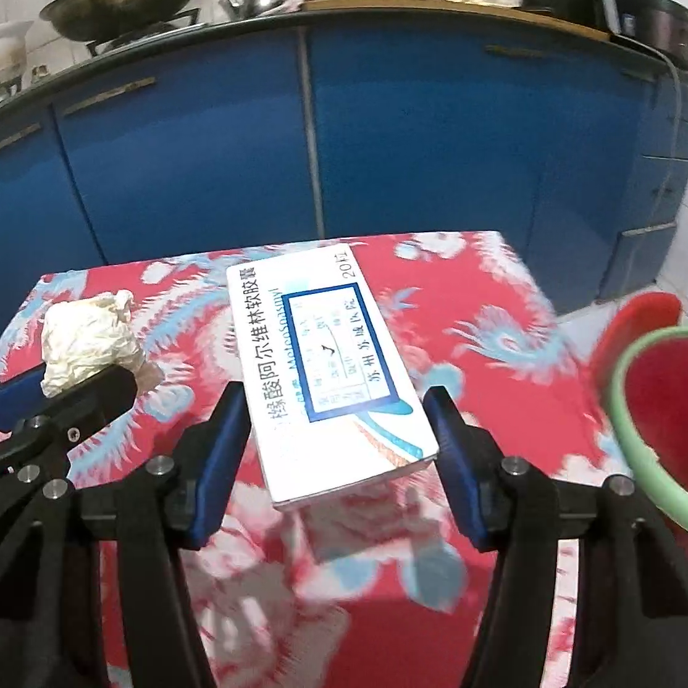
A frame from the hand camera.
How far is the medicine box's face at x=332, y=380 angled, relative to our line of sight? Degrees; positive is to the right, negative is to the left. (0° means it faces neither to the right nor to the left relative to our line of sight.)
-2
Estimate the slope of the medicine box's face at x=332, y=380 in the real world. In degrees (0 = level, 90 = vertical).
14 deg
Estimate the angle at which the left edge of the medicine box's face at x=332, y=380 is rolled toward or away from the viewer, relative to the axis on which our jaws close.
1 deg away from the viewer
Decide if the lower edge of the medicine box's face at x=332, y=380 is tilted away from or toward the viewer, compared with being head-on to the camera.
toward the viewer
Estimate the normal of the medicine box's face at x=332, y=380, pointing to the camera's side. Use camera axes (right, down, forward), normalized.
(0.00, -0.49, -0.87)
